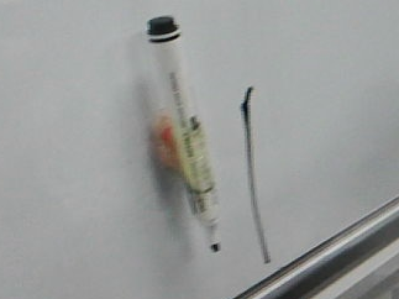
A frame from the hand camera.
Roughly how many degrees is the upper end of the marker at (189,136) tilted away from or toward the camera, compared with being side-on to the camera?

25° toward

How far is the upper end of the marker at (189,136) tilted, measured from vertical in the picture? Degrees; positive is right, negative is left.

-13

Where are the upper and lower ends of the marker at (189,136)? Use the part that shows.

(161,16) and (215,251)

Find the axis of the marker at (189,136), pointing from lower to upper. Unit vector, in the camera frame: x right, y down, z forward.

x=-0.20, y=-0.88, z=-0.43

